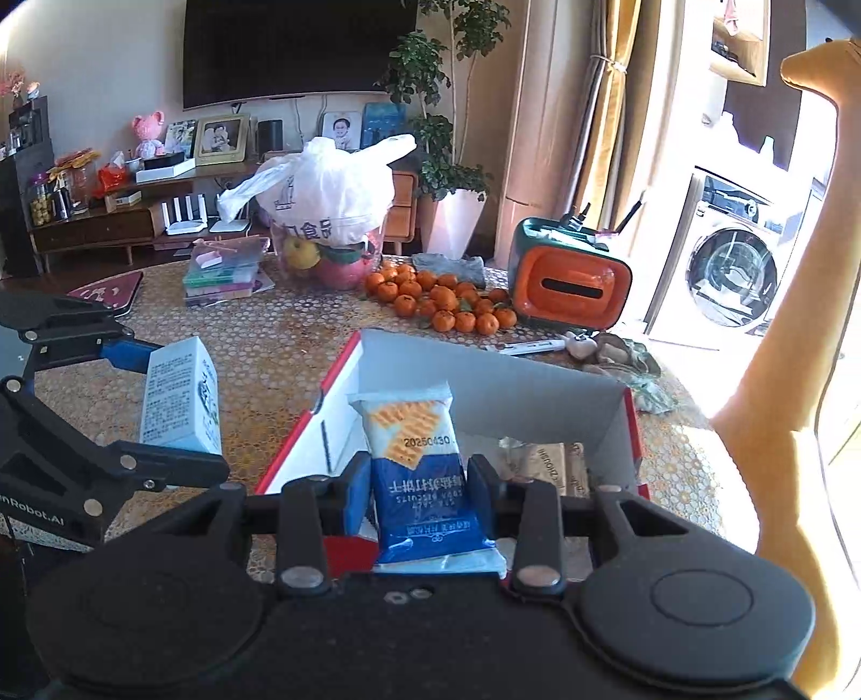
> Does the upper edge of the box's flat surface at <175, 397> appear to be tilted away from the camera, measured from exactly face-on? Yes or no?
yes
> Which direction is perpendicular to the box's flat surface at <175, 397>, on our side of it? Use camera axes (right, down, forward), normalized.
[0.03, -0.76, -0.65]
